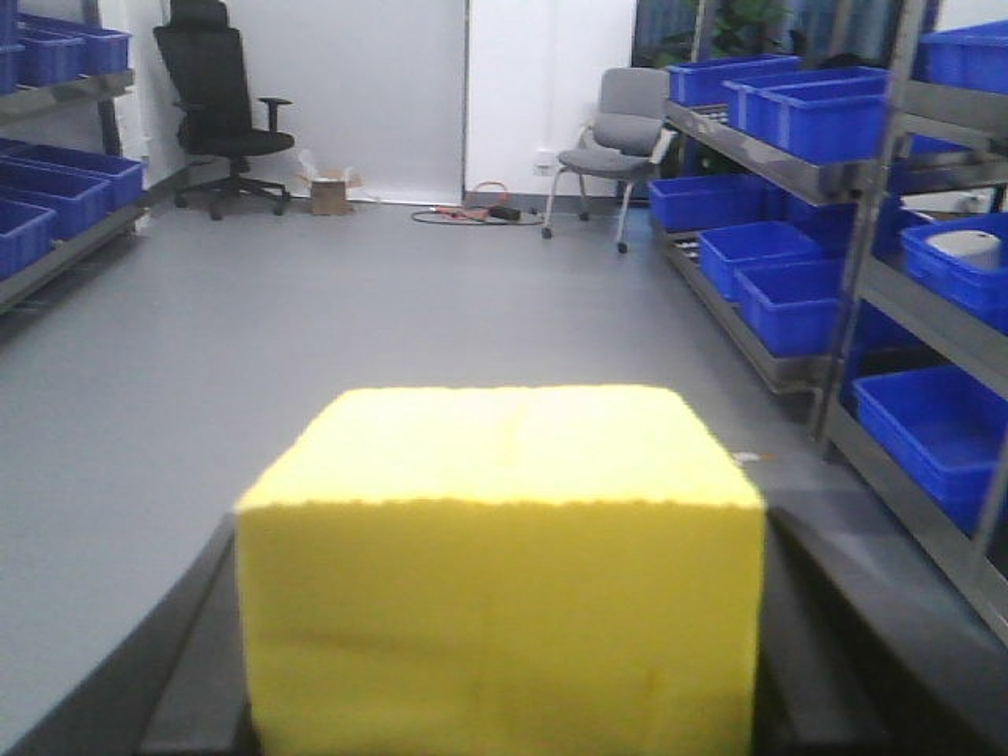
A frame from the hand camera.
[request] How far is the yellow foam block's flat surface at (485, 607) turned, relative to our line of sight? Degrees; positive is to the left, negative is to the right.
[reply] 1
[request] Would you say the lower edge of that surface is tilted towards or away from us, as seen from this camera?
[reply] Away.
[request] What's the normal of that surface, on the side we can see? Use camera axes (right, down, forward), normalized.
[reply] x=0.00, y=0.28, z=-0.96
